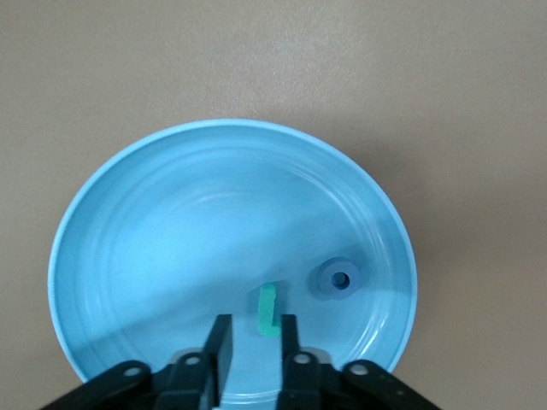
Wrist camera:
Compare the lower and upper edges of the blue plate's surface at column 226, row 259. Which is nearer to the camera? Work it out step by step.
Normal (right, down, forward): [0.01, 0.20, -0.98]
Result: Upper.
